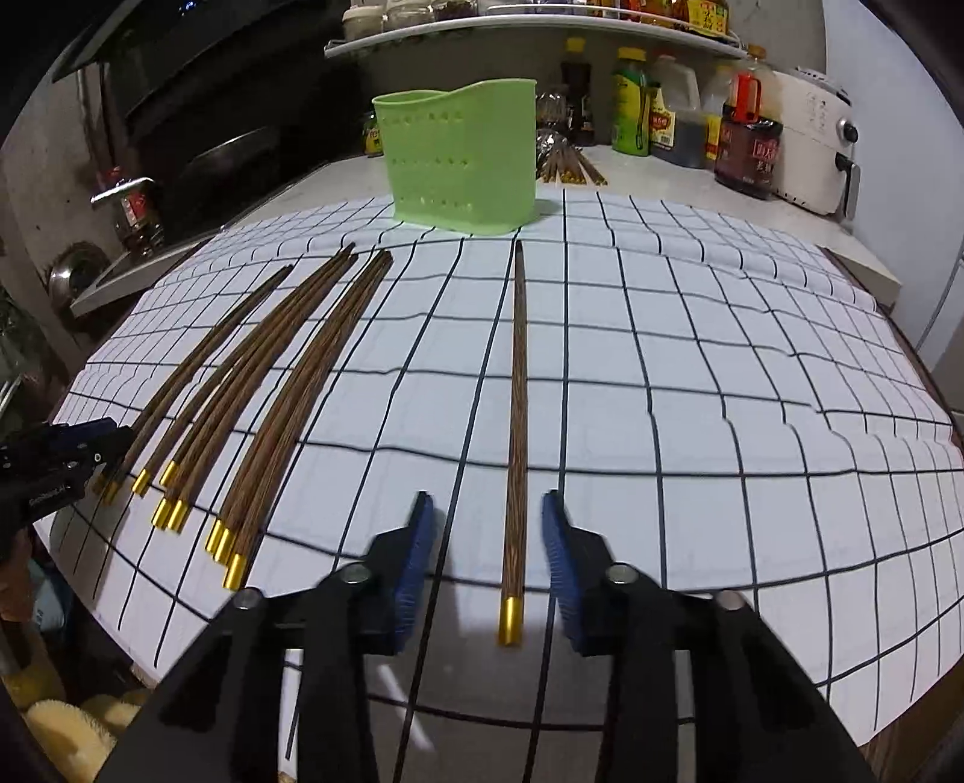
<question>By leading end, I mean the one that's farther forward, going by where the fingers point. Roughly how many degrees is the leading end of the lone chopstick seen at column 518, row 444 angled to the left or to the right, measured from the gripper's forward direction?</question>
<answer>5 degrees right.</answer>
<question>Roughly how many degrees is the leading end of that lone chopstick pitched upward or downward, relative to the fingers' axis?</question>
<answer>35 degrees up.</answer>
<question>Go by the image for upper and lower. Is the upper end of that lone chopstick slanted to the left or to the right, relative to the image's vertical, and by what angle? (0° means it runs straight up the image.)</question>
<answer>1 degree right.</answer>
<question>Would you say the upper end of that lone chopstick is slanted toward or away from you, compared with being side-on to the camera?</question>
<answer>Away.</answer>
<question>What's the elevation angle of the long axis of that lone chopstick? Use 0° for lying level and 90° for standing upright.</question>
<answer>0 degrees.</answer>
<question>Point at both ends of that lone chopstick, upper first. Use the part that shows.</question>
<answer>column 519, row 240 and column 510, row 647</answer>
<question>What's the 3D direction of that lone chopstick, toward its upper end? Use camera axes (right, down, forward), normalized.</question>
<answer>[0.08, -0.73, 0.68]</answer>
